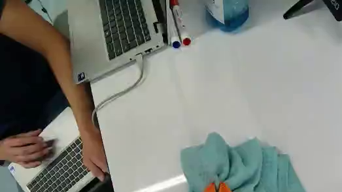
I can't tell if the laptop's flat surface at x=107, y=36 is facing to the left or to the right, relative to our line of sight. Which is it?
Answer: left
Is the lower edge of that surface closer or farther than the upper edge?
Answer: closer
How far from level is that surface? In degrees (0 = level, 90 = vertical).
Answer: 1°
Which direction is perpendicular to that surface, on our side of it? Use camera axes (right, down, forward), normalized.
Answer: [-0.41, -0.48, -0.78]
